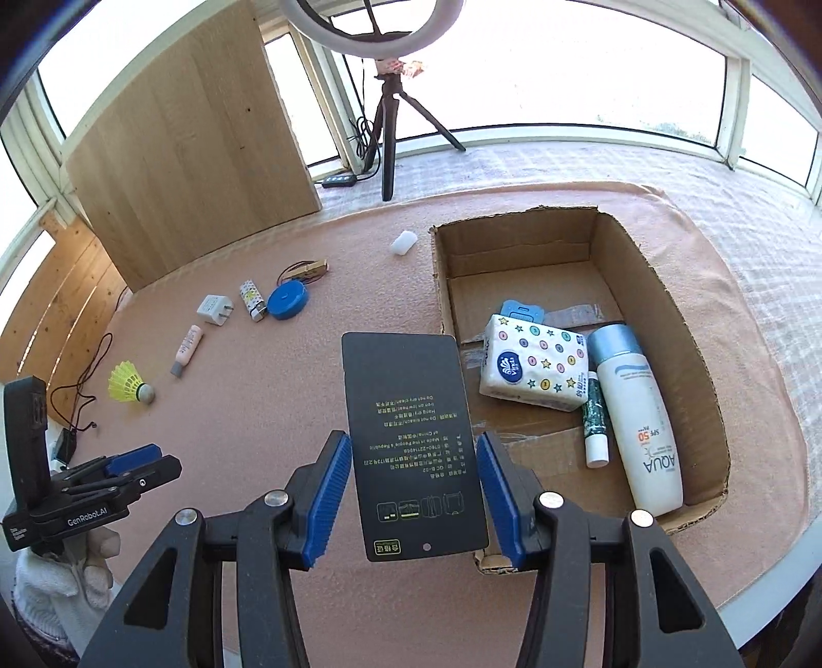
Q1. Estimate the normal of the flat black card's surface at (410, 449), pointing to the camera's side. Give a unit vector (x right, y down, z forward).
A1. x=-0.02, y=-0.42, z=-0.91

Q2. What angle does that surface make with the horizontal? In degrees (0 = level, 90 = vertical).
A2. 16 degrees

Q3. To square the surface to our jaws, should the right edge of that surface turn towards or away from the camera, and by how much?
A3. turn it away from the camera by 1 degree

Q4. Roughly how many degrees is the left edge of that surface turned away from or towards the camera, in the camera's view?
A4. away by 1 degree

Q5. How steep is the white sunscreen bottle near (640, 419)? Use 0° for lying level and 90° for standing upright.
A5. 2 degrees

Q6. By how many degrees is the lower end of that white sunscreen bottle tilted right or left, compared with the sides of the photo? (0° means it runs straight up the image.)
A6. right by 15 degrees

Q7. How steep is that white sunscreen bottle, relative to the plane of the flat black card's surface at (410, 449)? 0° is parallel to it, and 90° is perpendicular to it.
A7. 13 degrees

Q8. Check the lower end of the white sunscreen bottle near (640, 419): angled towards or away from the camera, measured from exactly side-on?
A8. towards

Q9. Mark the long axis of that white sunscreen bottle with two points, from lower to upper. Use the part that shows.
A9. (659, 516) and (607, 325)

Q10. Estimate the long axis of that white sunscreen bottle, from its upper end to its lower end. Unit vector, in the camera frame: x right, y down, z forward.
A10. x=-0.01, y=0.79, z=-0.61

